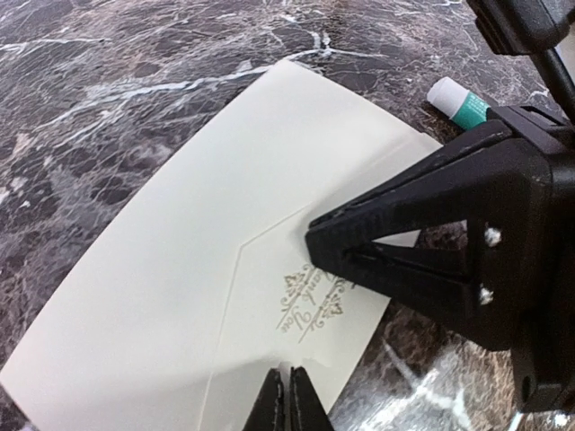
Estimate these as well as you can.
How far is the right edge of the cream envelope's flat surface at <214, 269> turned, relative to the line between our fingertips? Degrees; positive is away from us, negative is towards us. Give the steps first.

Normal (right, down, forward): (0.13, -0.45, -0.89)
Line between the fingertips: (1.00, -0.02, 0.01)
Result: 8

